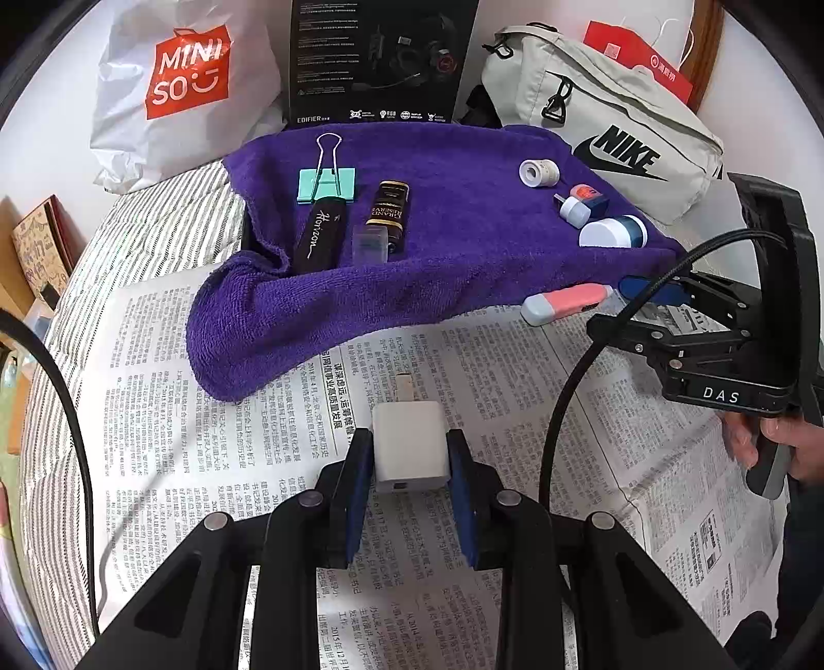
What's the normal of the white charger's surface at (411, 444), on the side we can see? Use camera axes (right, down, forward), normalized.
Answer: [0.08, -0.58, -0.81]
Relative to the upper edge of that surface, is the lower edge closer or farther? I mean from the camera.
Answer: closer
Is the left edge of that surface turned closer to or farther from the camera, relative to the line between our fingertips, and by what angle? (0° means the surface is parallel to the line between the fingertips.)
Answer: 3 degrees closer
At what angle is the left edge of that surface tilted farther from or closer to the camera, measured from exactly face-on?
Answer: 5 degrees closer
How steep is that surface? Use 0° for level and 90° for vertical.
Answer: 3 degrees
